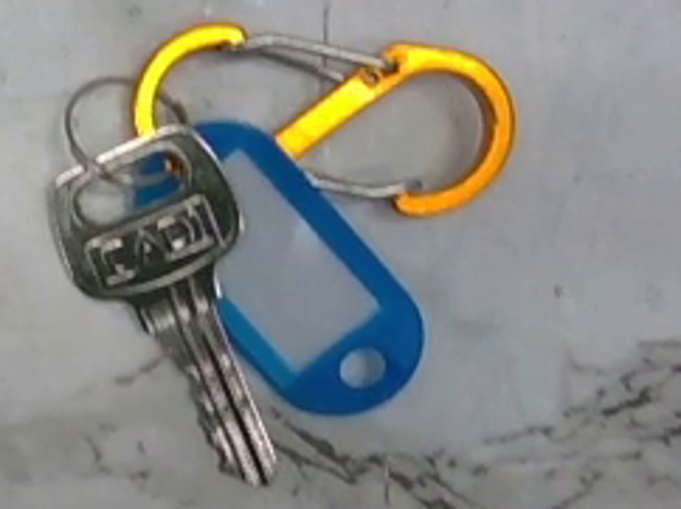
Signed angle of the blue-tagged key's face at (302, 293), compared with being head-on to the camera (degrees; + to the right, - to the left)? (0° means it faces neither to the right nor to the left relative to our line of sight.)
8

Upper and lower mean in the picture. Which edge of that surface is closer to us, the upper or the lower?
upper

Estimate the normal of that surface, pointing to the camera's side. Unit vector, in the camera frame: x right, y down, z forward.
(0.16, 0.18, -0.97)

